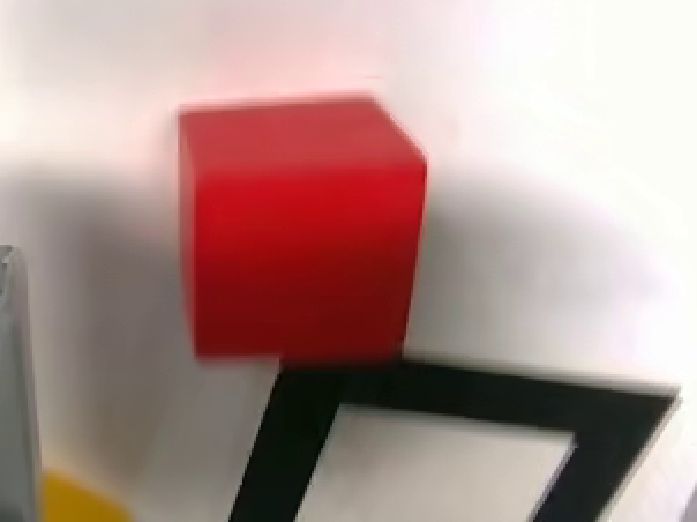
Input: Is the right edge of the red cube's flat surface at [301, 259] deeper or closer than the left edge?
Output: deeper
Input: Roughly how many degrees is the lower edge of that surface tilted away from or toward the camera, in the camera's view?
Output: away by 28°
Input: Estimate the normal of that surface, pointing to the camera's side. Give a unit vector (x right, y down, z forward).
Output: x=0.27, y=0.46, z=-0.85
